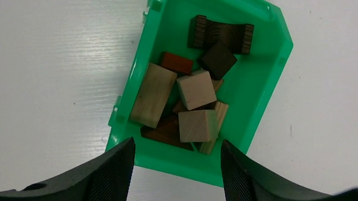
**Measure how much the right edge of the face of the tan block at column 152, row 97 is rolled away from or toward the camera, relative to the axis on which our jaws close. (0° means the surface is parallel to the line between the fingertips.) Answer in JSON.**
{"direction": "away", "degrees": 10}

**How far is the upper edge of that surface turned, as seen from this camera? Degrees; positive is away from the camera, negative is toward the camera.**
-11

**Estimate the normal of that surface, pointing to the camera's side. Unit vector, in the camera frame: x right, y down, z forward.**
x=0.14, y=0.20, z=-0.97

